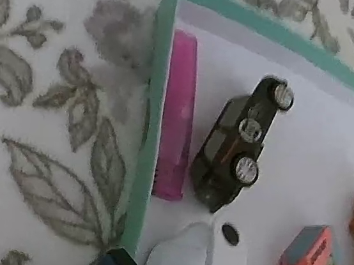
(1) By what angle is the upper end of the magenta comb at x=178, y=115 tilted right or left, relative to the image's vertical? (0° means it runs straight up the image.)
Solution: Right by 7°
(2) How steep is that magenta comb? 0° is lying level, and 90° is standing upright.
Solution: 1°
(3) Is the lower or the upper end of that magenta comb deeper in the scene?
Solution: Upper
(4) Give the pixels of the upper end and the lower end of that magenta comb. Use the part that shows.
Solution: x=186, y=30 and x=164, y=200
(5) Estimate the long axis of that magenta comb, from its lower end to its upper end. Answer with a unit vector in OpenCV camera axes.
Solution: x=0.15, y=-0.94, z=0.32
